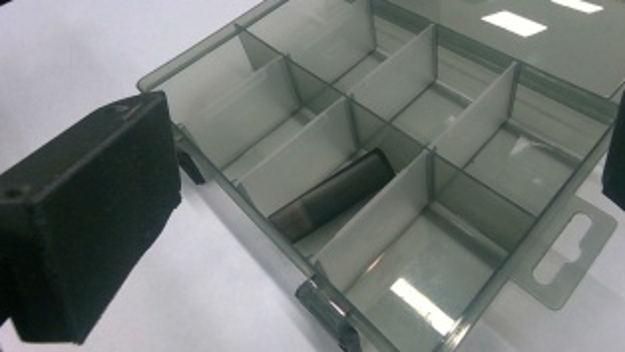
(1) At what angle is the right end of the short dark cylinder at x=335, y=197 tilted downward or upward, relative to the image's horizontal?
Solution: 32° upward
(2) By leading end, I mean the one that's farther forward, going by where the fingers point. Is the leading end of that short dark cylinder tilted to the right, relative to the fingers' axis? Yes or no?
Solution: yes
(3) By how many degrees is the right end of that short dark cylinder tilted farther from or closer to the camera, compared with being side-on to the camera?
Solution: 13° farther from the camera
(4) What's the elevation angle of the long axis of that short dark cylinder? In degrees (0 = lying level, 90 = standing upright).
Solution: 5°
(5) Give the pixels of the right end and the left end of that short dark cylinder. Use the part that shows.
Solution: x=389, y=163 and x=279, y=233
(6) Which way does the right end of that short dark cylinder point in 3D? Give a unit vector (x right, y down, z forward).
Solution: [0.84, -0.50, 0.21]
